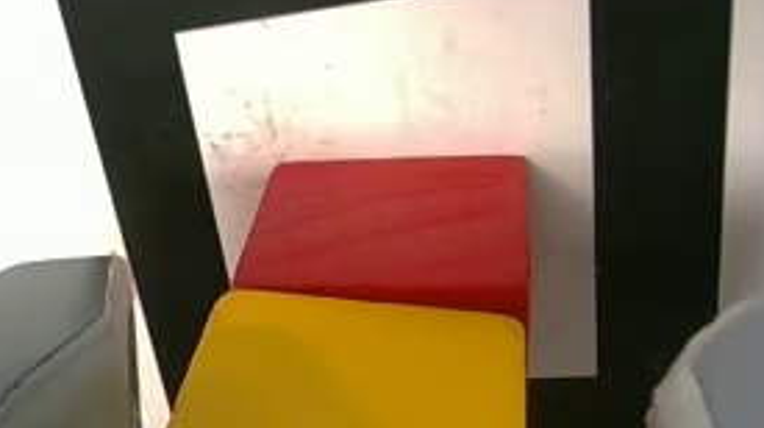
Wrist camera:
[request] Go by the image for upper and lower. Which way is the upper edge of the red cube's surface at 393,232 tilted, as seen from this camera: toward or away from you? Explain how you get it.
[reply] Normal (right, down, forward): [-0.05, -0.87, -0.50]
Result: away
